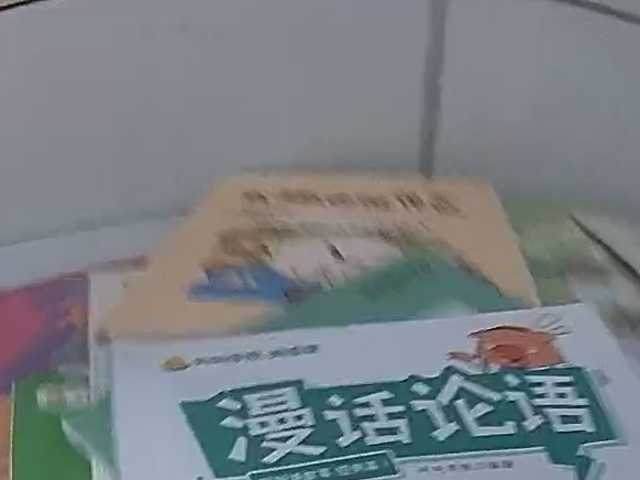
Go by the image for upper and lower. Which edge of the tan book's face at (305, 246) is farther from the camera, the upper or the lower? upper
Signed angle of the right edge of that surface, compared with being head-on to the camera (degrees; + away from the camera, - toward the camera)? -4
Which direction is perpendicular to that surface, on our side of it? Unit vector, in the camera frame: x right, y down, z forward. (-0.01, -0.93, -0.38)
